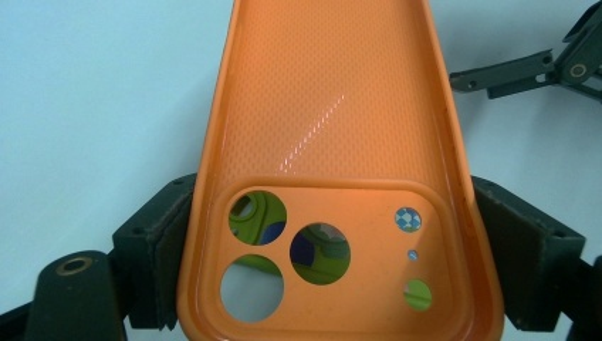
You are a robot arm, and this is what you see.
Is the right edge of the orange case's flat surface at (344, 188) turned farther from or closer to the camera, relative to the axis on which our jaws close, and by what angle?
Farther by 1°.
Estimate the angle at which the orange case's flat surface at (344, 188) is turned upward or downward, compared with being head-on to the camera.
Up by 23°.
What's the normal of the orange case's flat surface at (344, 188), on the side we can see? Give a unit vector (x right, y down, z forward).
[0.02, -0.44, -0.90]
